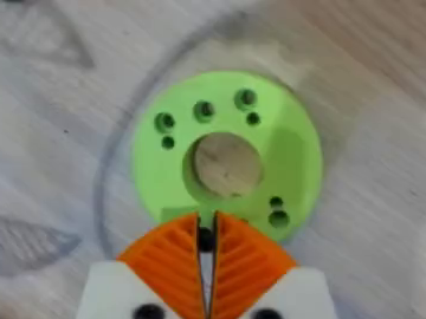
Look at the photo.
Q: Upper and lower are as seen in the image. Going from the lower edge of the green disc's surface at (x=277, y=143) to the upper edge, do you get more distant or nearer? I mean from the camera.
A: nearer
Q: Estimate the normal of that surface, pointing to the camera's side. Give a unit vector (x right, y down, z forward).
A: x=-0.14, y=0.28, z=-0.95
